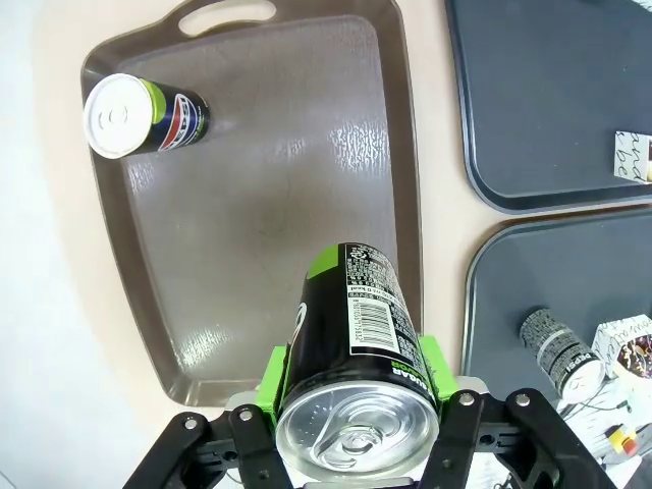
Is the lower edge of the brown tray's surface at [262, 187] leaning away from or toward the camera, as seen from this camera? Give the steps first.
Normal (right, down, forward): (0.02, 0.33, -0.95)
Result: Away.
